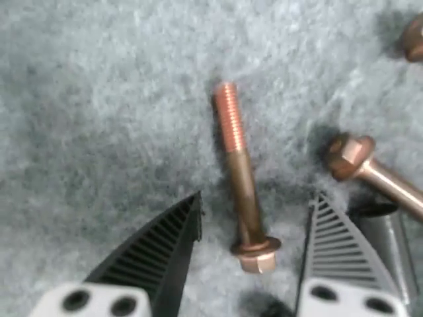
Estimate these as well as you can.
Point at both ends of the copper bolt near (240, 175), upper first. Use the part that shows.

(223, 83) and (259, 273)

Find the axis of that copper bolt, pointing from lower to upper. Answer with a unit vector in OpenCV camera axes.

[-0.19, -0.98, -0.01]

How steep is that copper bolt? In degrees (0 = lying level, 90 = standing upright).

2 degrees

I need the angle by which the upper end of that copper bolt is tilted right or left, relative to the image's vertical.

11 degrees left

